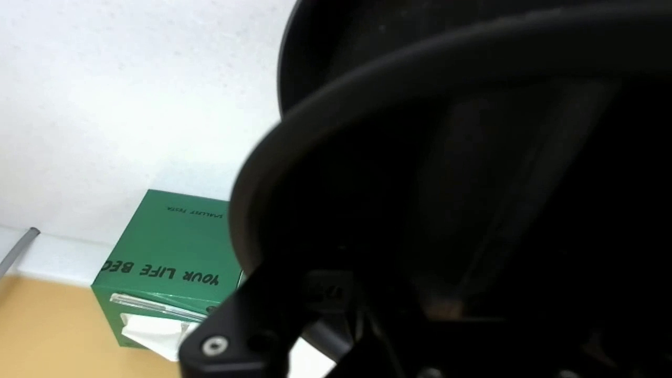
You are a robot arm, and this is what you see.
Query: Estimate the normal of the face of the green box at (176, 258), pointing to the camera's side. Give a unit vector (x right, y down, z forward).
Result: [0.16, -0.72, -0.68]
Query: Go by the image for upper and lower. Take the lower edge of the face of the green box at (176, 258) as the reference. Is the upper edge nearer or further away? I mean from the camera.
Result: Further away.
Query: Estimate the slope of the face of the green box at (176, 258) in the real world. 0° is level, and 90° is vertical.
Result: 90 degrees.
